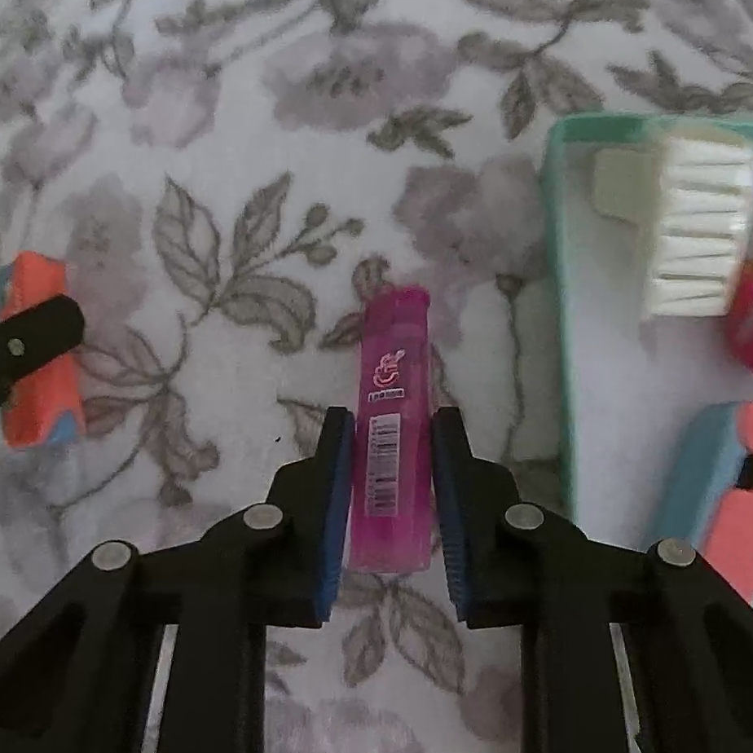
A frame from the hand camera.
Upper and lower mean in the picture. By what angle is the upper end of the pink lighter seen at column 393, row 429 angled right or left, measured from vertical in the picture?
Right by 1 degree
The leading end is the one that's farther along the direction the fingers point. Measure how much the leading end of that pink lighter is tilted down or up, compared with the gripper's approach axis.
Up by 38 degrees
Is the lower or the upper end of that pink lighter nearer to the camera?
The lower end
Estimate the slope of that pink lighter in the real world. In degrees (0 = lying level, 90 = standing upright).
23 degrees
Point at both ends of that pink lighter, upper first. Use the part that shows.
column 396, row 285 and column 390, row 572
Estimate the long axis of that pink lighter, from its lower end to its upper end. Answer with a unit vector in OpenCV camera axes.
(0.04, -0.89, 0.46)
